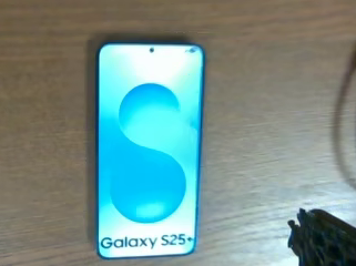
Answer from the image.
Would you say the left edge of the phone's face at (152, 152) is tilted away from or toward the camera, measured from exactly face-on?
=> toward the camera
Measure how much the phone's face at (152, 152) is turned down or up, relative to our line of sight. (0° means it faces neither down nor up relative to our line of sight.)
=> down by 16 degrees
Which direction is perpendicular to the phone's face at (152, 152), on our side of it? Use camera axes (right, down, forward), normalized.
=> (0.23, 0.23, -0.95)
